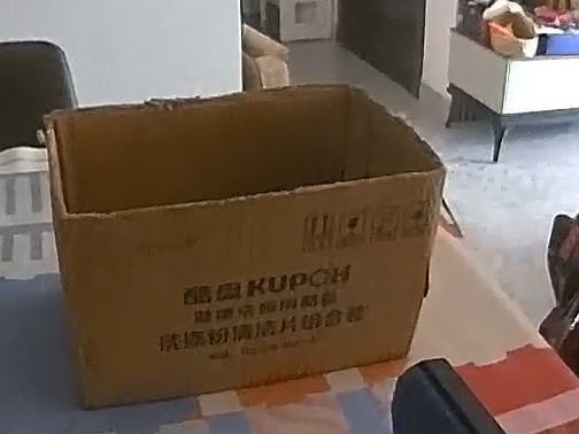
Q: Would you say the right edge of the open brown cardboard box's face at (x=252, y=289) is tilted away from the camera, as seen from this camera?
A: Yes
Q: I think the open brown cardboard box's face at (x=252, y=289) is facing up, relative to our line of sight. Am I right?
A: No
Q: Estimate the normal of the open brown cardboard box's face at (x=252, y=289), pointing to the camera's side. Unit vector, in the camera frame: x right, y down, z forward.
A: x=0.30, y=0.53, z=-0.79
